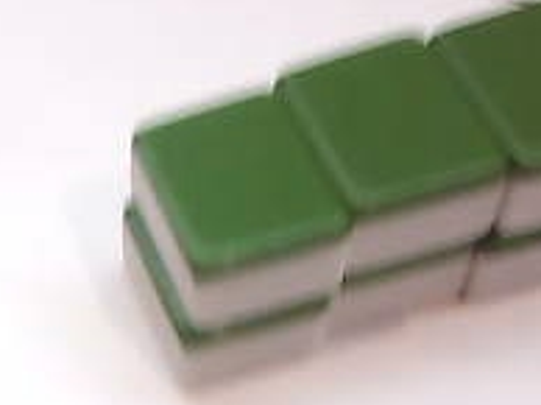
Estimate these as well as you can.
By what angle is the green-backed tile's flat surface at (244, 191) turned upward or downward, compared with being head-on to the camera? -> Upward by 41 deg.
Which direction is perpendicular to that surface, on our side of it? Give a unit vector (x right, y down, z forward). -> x=0.01, y=-0.65, z=-0.76
